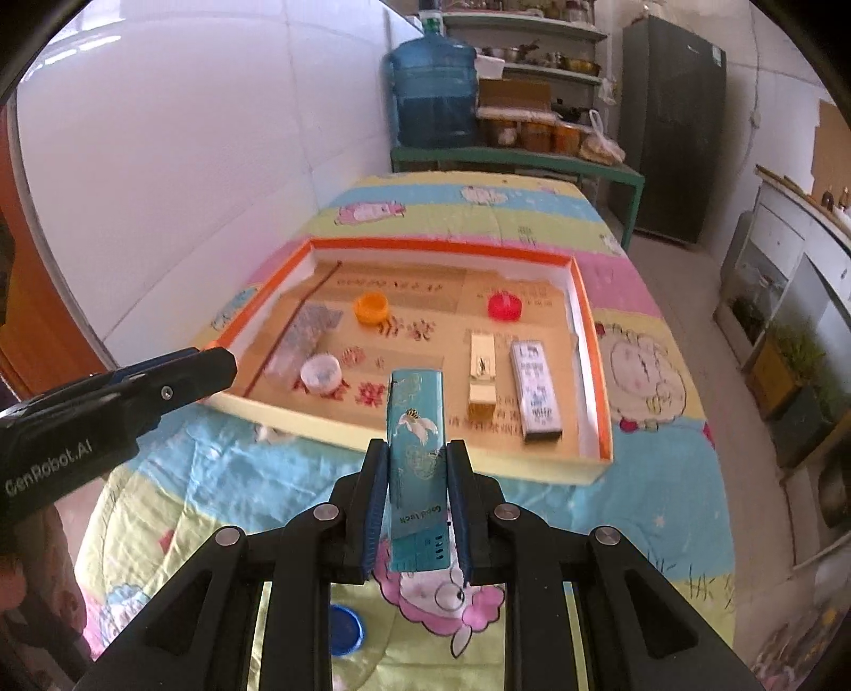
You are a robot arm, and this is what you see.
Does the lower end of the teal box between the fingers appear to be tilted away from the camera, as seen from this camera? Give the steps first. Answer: Ends: lower (420,572); upper (415,368)
Axis, upper to lower (right, down, forward): [0.03, 0.87, -0.49]
Result: No
